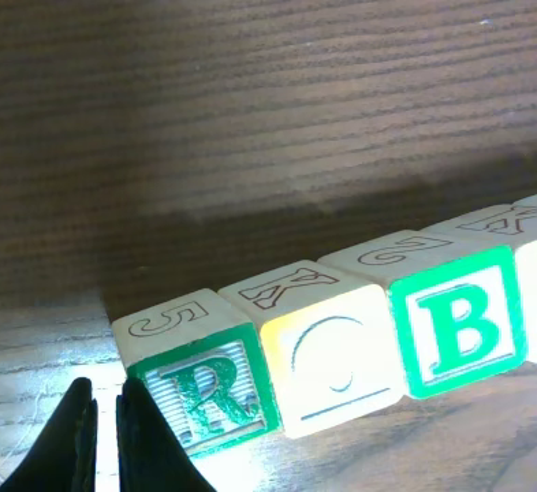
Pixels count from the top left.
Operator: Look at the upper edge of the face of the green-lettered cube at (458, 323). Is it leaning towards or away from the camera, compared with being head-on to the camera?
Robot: towards the camera
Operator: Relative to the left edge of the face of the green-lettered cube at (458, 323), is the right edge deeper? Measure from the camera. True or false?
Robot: true
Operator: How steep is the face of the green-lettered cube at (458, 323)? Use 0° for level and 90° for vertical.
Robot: 1 deg
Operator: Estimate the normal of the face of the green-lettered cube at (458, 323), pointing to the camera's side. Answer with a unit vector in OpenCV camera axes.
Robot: [0.41, 0.13, -0.90]
